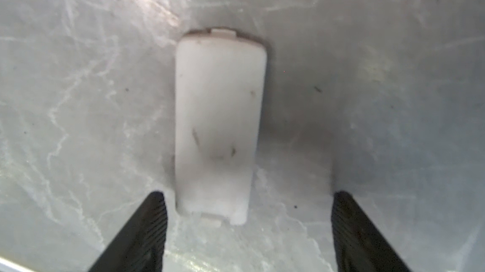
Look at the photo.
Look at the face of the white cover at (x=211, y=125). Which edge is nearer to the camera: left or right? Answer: The right edge.
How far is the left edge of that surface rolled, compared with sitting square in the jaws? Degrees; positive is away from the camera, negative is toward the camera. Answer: 3
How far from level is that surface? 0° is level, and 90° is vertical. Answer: 7°.
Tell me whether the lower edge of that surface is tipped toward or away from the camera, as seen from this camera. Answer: Away from the camera.
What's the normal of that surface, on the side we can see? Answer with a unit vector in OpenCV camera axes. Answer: [-0.08, 0.59, -0.80]
